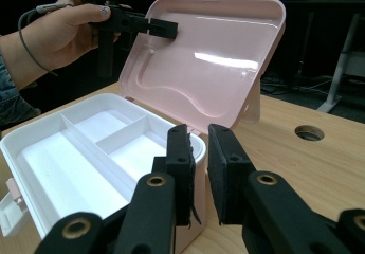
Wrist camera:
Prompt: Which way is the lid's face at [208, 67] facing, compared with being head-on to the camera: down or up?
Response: Up

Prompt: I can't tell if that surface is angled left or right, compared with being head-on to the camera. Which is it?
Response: Left

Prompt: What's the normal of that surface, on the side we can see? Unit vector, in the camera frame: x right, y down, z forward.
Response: x=-0.56, y=-0.24, z=-0.79

